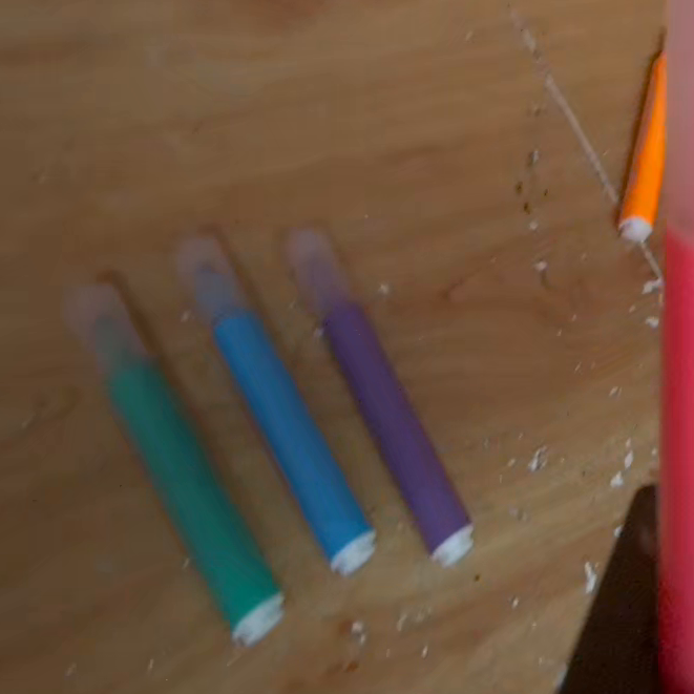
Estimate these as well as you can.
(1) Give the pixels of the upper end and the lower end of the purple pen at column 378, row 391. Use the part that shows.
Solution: column 297, row 228 and column 461, row 558
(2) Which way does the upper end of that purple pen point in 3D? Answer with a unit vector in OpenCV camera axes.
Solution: x=-0.43, y=-0.81, z=0.39
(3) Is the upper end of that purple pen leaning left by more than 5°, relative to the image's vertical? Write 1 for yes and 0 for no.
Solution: 1
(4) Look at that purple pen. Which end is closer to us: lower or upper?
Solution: The lower end.
